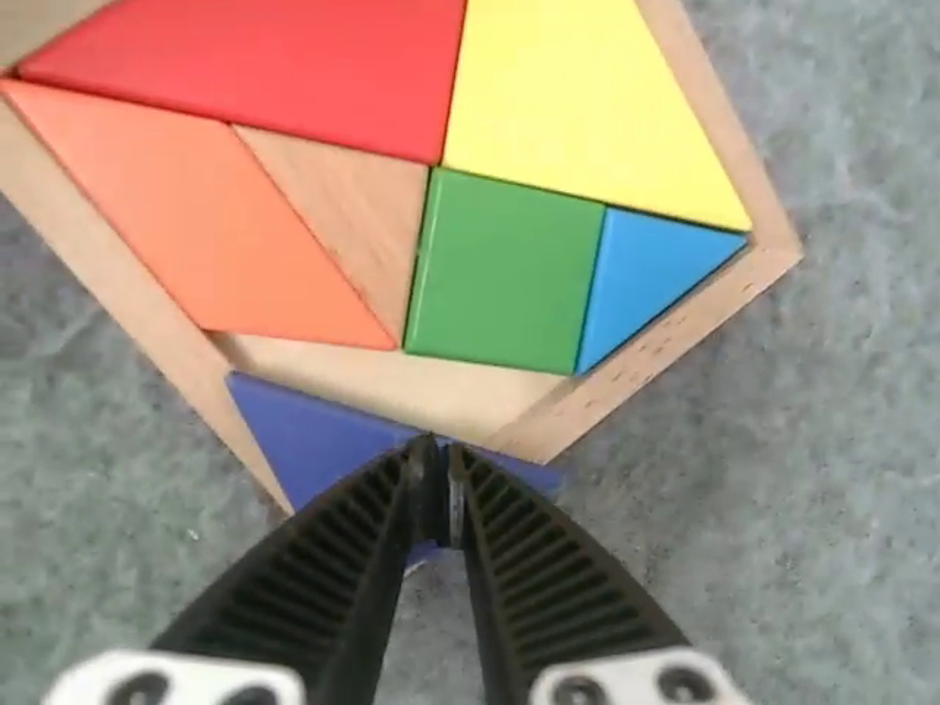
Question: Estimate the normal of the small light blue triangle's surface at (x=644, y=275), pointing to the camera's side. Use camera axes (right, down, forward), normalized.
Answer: [0.29, 0.17, -0.94]

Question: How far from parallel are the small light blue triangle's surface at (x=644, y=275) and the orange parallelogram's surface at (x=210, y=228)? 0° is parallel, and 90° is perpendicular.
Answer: 3 degrees

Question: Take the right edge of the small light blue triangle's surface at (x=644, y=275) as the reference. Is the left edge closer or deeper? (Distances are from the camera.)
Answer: closer

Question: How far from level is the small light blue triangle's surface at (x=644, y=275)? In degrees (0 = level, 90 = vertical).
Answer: 1 degree

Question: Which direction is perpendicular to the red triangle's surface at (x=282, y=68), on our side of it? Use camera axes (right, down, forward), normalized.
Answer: [0.28, 0.11, -0.95]

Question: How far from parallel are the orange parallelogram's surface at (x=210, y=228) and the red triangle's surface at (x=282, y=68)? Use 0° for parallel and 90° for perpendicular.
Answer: 2 degrees

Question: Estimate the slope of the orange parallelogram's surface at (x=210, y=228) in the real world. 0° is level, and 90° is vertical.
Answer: 2 degrees

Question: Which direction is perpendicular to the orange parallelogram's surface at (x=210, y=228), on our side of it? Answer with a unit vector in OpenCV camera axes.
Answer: [0.25, 0.13, -0.96]

